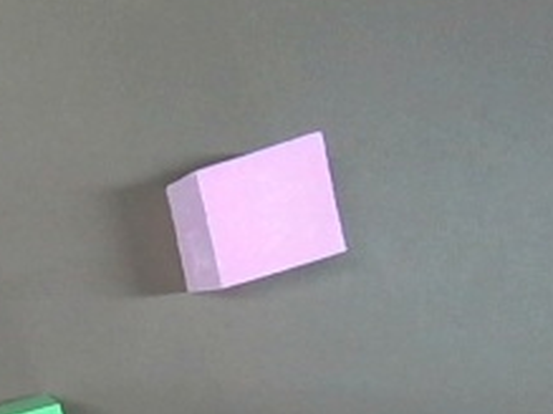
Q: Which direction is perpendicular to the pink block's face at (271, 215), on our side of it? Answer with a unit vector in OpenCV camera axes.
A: [0.34, -0.09, -0.94]
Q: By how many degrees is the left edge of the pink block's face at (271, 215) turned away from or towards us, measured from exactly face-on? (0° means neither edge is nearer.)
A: 19° towards
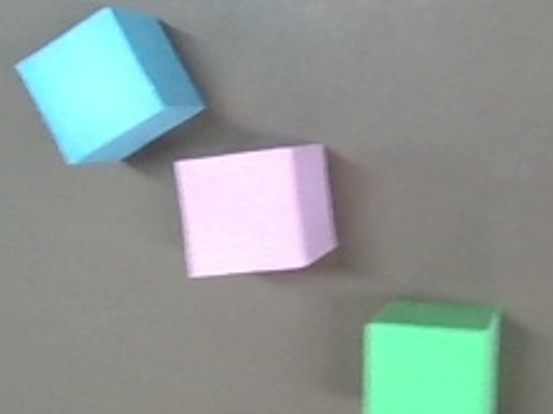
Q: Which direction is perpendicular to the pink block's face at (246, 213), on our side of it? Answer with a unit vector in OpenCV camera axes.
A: [-0.29, 0.09, -0.95]
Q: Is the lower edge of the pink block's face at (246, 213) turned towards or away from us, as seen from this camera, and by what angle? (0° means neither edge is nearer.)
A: 6° away
